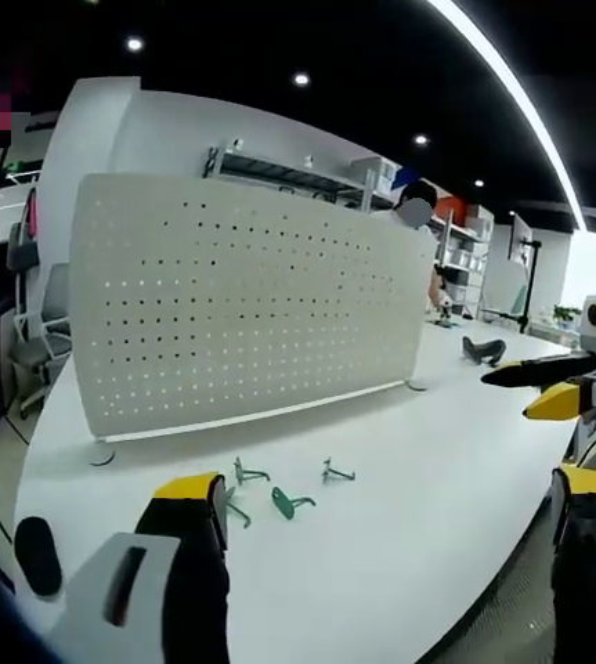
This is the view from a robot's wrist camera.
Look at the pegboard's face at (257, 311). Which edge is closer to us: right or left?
The left edge.
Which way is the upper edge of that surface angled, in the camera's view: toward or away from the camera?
Toward the camera.
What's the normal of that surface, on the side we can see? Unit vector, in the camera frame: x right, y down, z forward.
[0.48, 0.26, -0.84]
